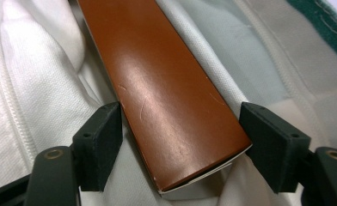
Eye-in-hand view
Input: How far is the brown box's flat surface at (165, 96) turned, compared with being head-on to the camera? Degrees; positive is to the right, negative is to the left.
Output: 3
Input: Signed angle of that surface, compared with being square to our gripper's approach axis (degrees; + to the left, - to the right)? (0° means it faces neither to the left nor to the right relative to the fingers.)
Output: -2
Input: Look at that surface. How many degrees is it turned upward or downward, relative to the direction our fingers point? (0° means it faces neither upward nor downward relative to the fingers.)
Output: up by 42 degrees
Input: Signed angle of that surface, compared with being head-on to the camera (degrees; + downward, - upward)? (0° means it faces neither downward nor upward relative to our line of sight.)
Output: -26
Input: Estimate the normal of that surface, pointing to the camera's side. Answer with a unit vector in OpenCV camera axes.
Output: x=0.06, y=-0.40, z=-0.91
